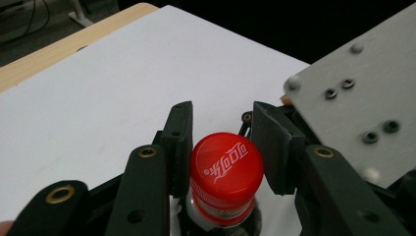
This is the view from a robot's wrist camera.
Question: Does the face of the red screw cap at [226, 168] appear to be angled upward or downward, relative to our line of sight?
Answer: up

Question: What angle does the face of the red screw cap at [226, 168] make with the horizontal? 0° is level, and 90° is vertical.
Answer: 5°

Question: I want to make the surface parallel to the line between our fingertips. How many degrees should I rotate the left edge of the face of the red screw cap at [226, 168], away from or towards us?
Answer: turn it away from us by 2°

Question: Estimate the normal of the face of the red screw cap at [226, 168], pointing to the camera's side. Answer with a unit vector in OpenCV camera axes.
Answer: x=0.04, y=-0.63, z=-0.78

